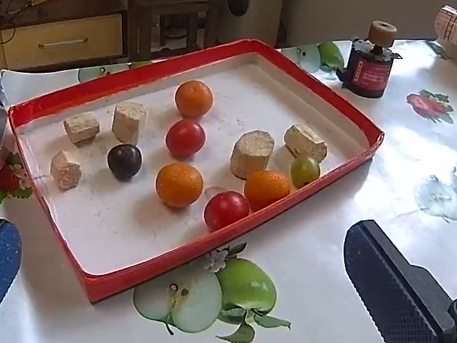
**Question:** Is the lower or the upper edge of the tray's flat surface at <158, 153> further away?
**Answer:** Upper

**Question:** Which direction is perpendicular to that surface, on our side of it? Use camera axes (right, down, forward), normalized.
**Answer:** (0.13, -0.71, -0.70)

